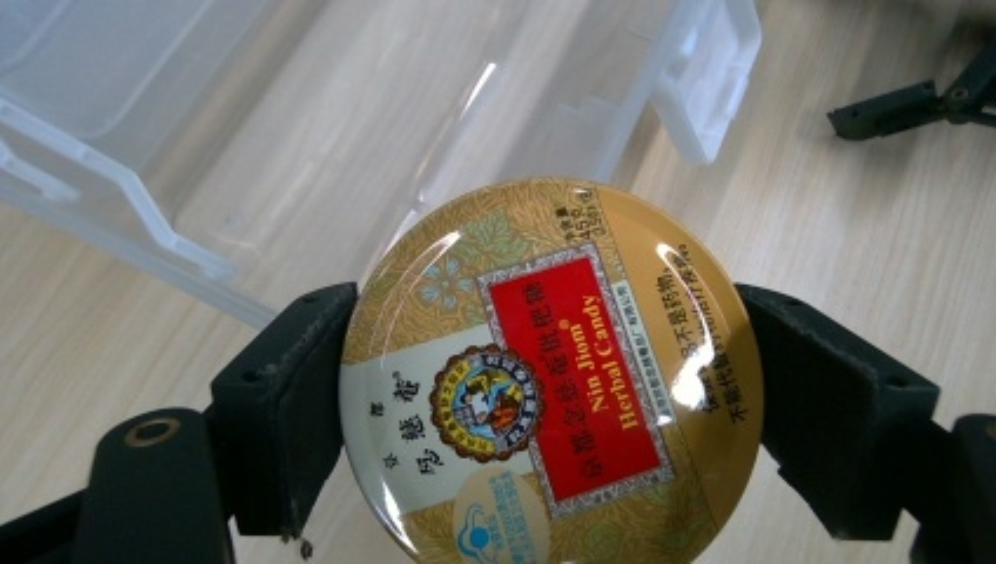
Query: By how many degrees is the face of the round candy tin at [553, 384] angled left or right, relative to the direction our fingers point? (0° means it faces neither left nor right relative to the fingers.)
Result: 2° right
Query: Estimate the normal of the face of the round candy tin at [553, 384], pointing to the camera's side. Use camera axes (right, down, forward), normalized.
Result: (0.03, -0.12, -0.99)
